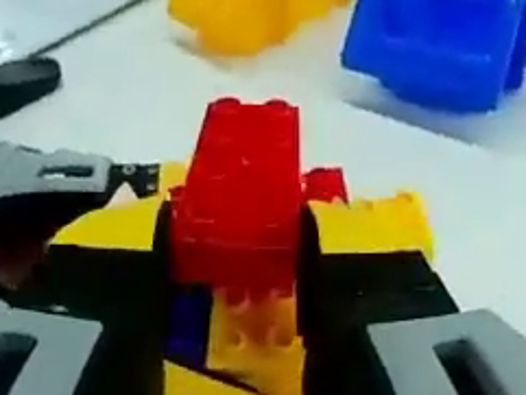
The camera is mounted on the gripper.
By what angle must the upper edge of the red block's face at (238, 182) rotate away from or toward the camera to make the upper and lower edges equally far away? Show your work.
Normal (right, down, forward): x=0.05, y=-0.67, z=-0.74
Result: Turn it 44° toward the camera
